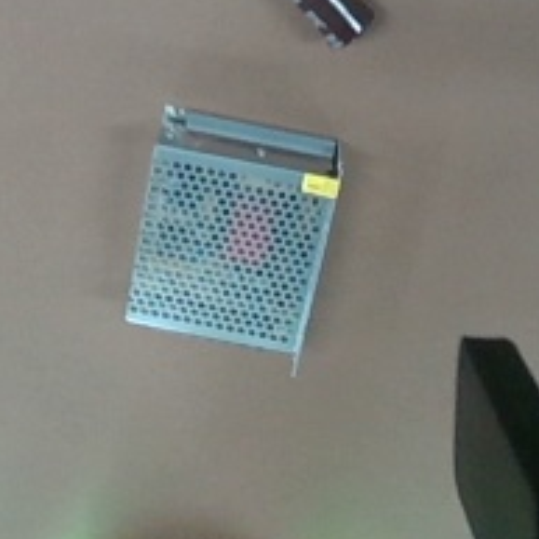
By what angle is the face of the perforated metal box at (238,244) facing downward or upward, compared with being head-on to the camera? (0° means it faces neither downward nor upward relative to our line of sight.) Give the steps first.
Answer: Normal (right, down, forward): (-0.06, 0.53, -0.84)
Result: 31 degrees downward
